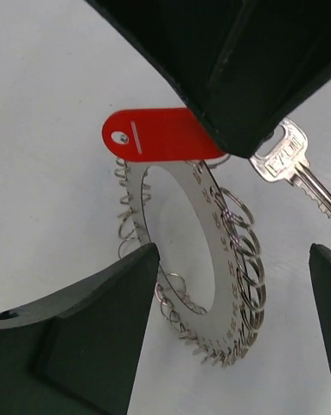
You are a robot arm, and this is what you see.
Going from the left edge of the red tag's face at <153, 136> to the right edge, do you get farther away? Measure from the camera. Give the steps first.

Normal (right, down, forward): [-0.25, 0.61, -0.75]
Result: No.

